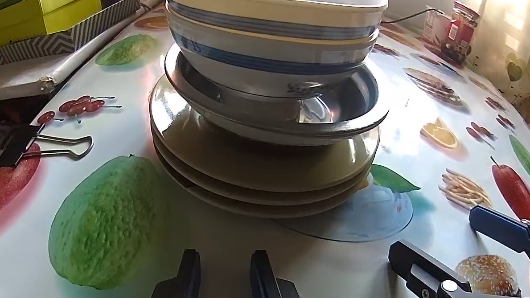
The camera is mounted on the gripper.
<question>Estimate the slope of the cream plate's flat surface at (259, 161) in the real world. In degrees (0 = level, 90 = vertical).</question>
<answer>3°.</answer>
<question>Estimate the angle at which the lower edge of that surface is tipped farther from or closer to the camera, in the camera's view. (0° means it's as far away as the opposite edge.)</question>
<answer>Closer by 42°.</answer>
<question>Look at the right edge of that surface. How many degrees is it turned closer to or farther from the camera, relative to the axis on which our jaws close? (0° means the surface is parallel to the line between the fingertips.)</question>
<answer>0°.</answer>
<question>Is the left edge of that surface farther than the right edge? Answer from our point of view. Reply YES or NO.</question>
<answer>NO</answer>
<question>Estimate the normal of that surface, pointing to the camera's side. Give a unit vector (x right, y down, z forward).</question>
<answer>[0.13, -0.69, -0.71]</answer>
